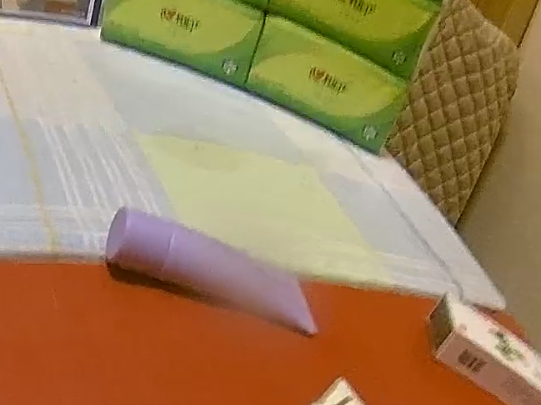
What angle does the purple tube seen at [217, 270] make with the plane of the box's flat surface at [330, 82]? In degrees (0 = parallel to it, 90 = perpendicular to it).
18°
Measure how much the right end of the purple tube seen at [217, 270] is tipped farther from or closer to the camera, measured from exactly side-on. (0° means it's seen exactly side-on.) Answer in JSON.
{"direction": "farther", "degrees": 26}
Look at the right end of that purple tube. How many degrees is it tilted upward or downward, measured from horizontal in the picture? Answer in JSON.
{"direction": "down", "degrees": 22}
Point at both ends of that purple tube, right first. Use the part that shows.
[321, 317] and [109, 229]
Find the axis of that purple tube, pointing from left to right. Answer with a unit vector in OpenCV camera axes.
[0.81, 0.36, 0.46]
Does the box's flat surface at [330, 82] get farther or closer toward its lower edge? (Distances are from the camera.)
farther
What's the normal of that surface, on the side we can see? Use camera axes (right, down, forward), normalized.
[-0.08, 0.45, -0.89]
